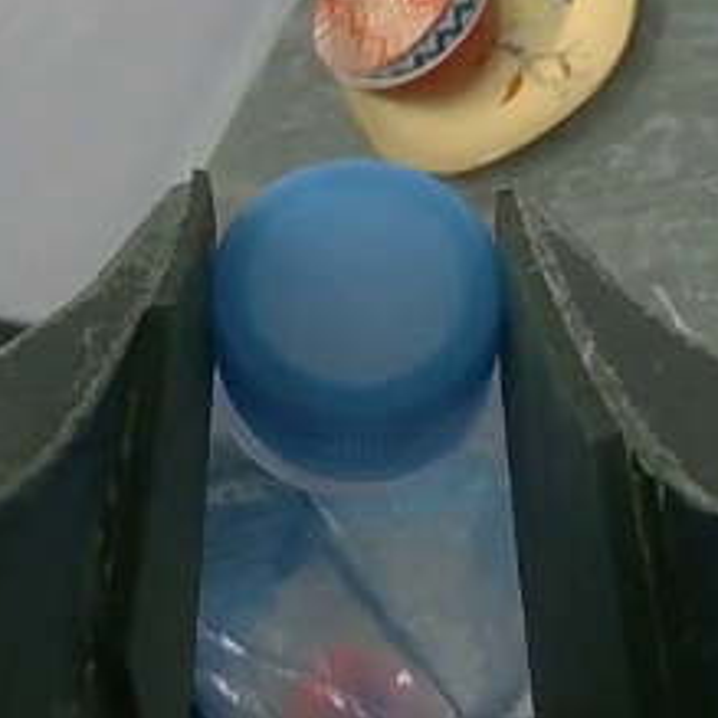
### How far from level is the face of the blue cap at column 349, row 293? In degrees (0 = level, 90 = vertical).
31°

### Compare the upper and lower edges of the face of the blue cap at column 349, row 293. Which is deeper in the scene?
the upper edge

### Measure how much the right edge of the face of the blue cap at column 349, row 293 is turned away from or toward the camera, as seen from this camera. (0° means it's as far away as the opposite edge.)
toward the camera by 2°

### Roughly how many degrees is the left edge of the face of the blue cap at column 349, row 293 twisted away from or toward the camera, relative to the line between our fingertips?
0°

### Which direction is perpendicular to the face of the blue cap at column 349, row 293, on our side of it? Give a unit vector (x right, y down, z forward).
x=-0.02, y=-0.35, z=-0.94

